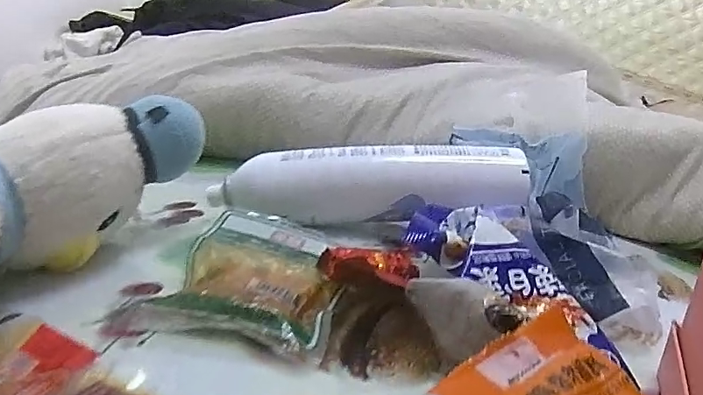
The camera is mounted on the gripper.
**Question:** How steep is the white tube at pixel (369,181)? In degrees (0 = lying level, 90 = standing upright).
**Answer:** 12°

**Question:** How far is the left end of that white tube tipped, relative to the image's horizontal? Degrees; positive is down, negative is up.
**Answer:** 4

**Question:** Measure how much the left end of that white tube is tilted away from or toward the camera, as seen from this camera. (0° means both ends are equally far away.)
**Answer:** 1° toward

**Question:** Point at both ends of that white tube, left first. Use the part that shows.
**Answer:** (210,200) and (529,177)

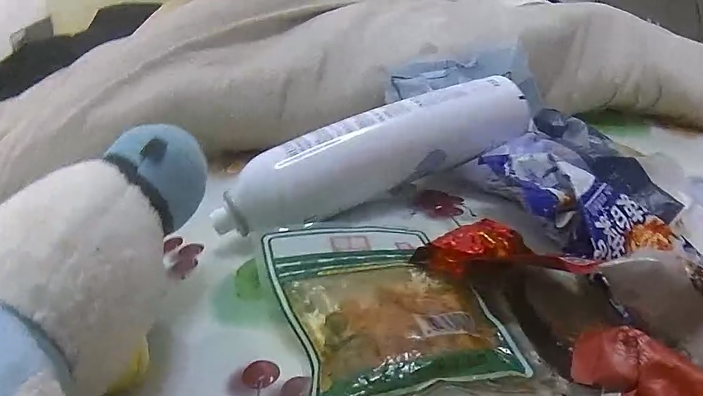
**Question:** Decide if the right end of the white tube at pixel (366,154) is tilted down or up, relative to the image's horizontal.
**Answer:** up

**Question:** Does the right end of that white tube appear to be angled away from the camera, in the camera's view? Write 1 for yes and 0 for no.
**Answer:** 1

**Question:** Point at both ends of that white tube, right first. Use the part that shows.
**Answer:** (526,102) and (213,226)

